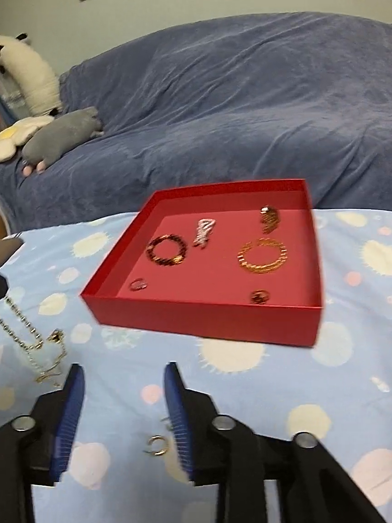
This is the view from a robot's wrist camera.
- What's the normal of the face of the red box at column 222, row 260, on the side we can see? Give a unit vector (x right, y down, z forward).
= [-0.22, -0.76, -0.61]
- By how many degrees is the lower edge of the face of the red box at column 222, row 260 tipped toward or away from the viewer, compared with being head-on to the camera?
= 50 degrees toward.
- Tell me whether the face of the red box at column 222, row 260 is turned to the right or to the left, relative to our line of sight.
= Left.
